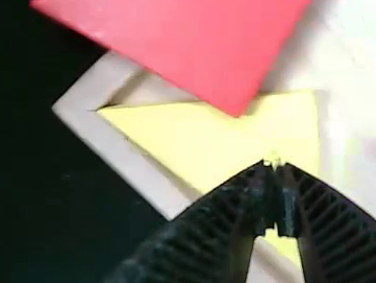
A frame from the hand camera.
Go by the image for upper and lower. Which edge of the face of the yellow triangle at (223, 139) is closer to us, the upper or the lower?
Upper.
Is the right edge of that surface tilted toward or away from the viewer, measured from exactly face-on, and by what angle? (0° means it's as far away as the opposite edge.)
6 degrees toward.
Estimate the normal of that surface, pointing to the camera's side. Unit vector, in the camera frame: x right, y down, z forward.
x=-0.16, y=0.28, z=-0.95
